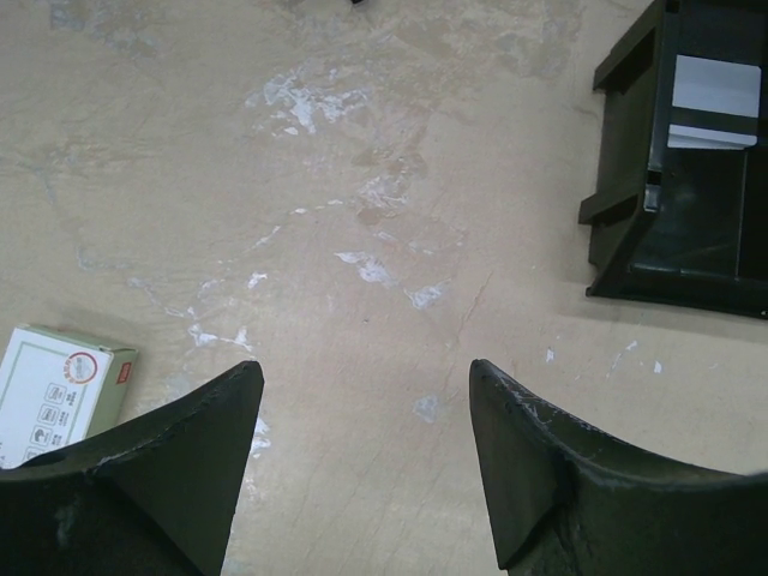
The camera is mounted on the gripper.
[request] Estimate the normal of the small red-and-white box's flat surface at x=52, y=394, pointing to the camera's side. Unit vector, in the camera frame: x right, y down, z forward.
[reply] x=0.06, y=-0.07, z=-1.00
